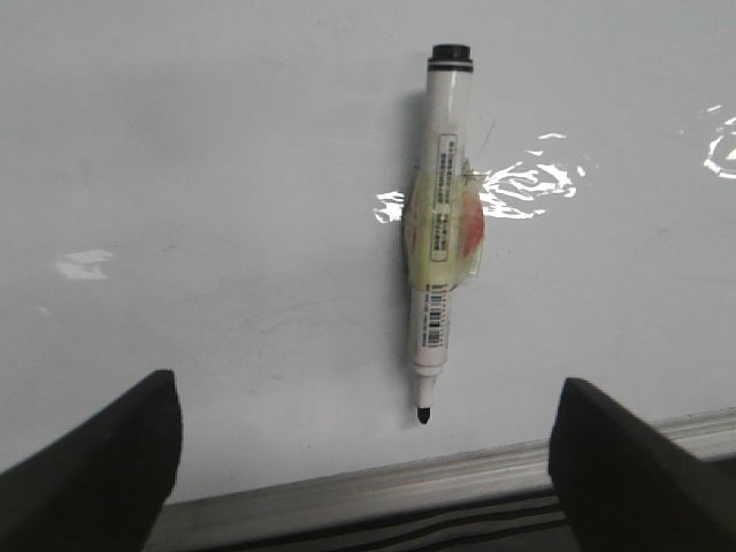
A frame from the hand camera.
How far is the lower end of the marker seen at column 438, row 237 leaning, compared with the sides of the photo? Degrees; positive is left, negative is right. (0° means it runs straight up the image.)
4
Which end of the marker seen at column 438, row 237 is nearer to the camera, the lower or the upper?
upper
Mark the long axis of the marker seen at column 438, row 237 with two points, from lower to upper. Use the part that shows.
column 427, row 424 and column 451, row 45
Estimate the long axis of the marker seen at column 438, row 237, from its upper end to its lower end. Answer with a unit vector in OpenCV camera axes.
(-0.04, 0.97, 0.25)
